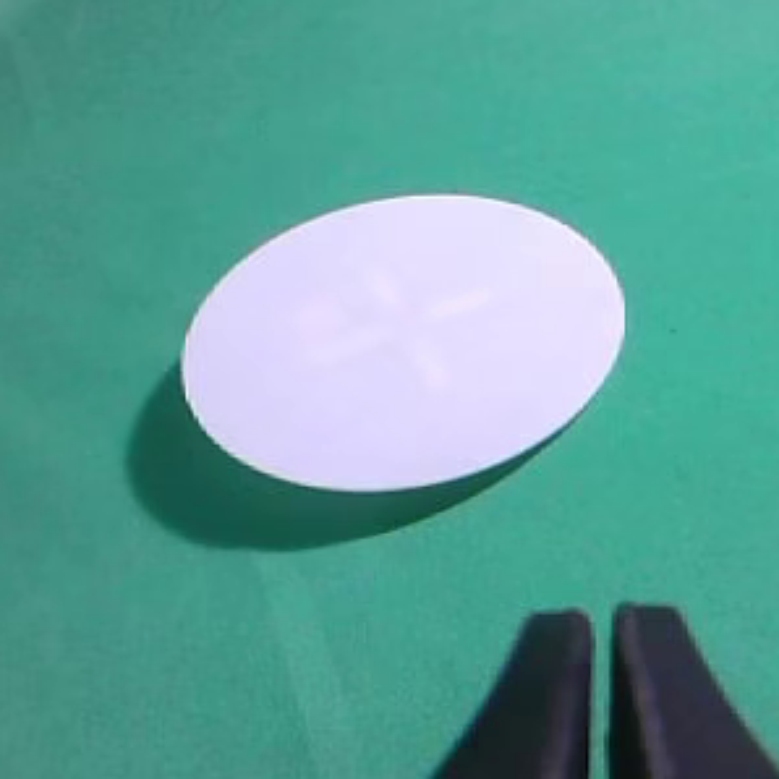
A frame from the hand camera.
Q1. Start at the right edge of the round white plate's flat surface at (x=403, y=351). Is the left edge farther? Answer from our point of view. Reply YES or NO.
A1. YES

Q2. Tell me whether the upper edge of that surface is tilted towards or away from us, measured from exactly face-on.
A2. away

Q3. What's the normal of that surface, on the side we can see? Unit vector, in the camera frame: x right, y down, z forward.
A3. [-0.21, -0.71, -0.67]

